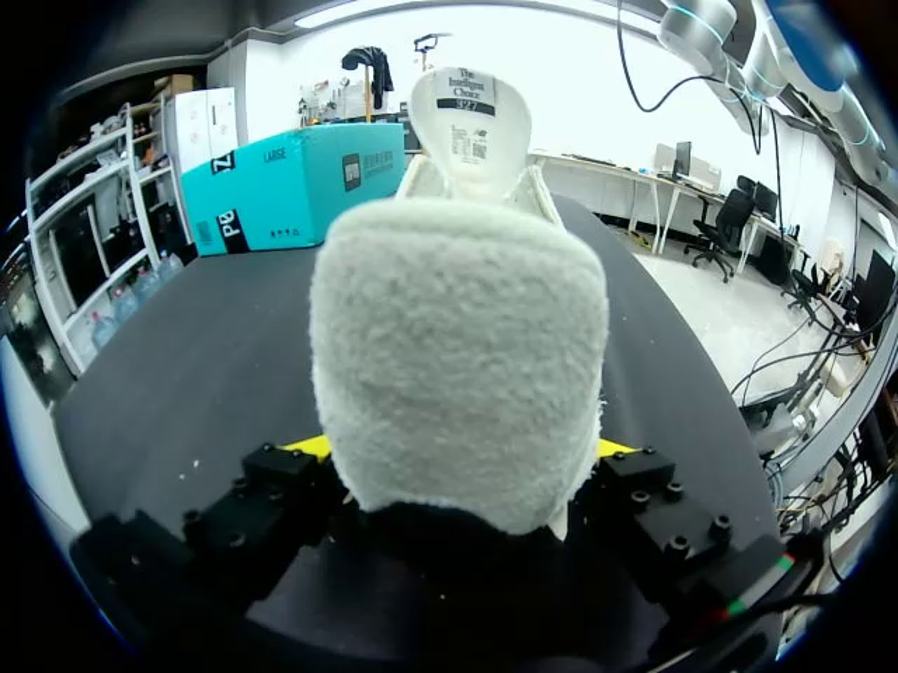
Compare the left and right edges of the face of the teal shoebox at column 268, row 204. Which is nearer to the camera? The right edge.
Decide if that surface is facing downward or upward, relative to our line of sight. Downward.
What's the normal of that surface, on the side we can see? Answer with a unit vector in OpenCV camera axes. [-0.13, 0.65, -0.75]
